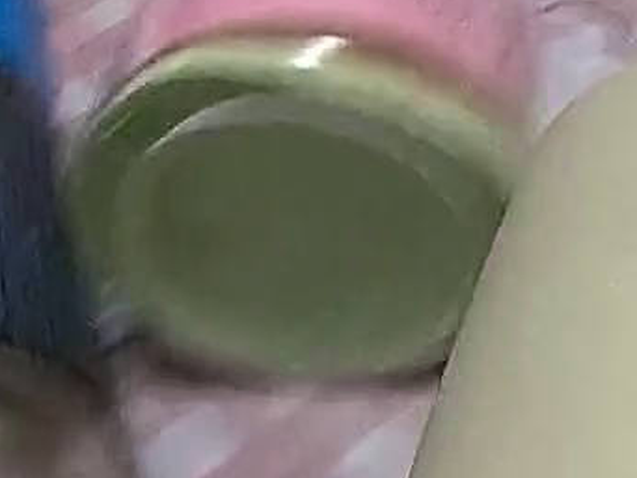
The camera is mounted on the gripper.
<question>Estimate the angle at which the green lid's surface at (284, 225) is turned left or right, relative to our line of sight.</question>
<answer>Left by 10 degrees</answer>
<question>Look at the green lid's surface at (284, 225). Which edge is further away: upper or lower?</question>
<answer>The lower edge</answer>
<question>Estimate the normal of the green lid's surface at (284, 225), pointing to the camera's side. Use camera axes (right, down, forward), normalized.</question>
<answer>x=-0.10, y=0.70, z=-0.71</answer>
